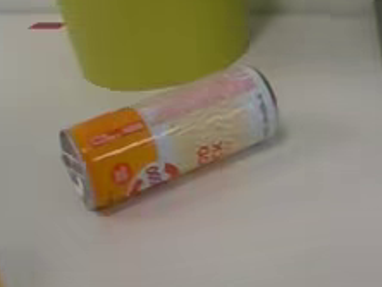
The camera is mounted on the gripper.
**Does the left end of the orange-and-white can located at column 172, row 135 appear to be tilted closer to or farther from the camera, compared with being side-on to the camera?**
Closer

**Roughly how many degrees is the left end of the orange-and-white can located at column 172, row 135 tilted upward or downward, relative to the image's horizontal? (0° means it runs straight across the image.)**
Down by 21°

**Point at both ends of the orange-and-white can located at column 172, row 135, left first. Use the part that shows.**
column 68, row 174 and column 275, row 97

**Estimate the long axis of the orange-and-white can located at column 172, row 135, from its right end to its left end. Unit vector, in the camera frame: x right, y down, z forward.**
[-0.87, 0.33, -0.37]

